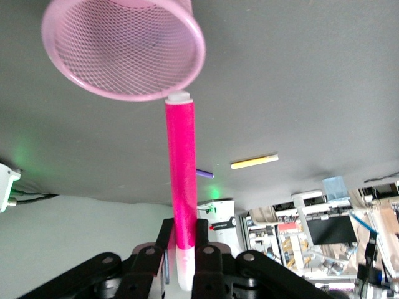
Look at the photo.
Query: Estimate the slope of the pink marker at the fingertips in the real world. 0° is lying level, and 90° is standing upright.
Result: 48 deg
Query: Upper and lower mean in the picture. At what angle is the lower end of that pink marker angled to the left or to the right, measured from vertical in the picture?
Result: 2 deg right
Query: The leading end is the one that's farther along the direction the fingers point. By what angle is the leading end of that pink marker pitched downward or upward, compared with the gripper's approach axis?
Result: 75 deg down
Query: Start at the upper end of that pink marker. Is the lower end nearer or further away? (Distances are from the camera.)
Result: further away
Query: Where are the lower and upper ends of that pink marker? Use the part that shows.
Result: (187, 290) and (180, 91)
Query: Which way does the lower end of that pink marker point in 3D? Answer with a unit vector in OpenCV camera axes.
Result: x=0.00, y=0.94, z=0.33
